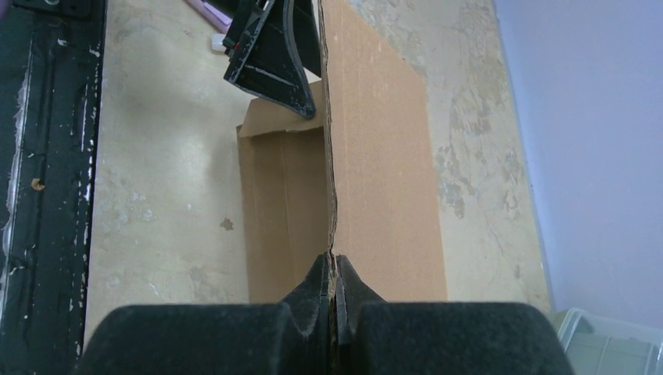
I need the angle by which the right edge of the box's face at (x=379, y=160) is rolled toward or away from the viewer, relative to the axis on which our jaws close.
55 degrees away.
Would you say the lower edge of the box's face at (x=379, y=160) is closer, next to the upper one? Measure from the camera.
Yes.
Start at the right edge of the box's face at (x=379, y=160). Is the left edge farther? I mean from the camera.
No.
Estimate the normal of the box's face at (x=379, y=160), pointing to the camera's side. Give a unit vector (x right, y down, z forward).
[0.81, -0.16, -0.57]
